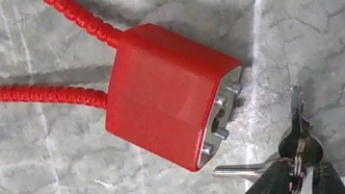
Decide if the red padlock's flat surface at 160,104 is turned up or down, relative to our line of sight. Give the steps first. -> Normal (right, down, forward): [-0.51, 0.30, -0.81]
Result: down
